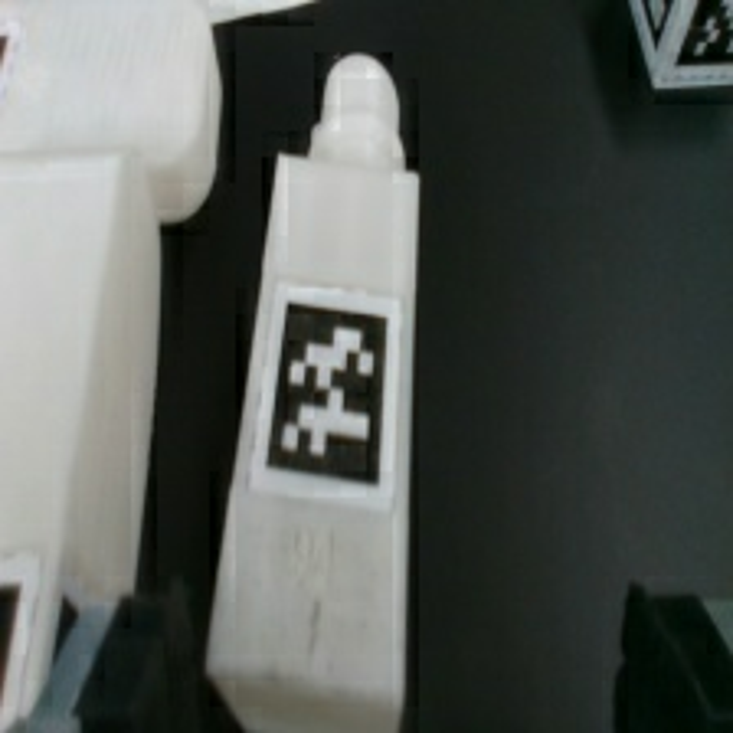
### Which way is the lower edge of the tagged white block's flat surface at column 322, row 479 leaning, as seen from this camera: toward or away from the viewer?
Toward the viewer

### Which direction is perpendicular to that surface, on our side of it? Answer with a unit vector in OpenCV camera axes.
x=0.00, y=-0.53, z=-0.85

